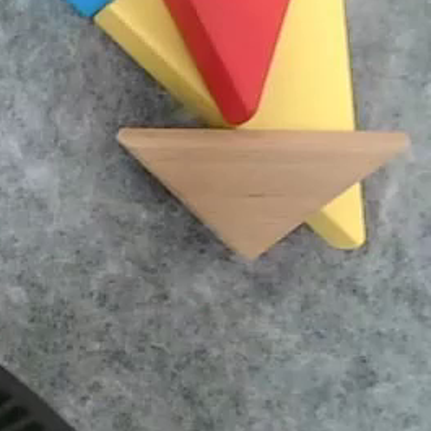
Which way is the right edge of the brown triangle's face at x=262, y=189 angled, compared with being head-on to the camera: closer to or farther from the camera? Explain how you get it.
Normal (right, down, forward): (0.11, 0.44, -0.89)
Result: farther
